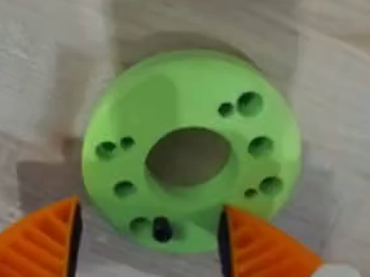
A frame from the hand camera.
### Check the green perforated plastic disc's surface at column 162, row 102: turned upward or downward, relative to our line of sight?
Down.

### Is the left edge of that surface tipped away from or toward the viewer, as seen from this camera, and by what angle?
3 degrees toward.

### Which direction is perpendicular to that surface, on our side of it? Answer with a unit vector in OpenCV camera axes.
x=0.08, y=0.39, z=-0.92

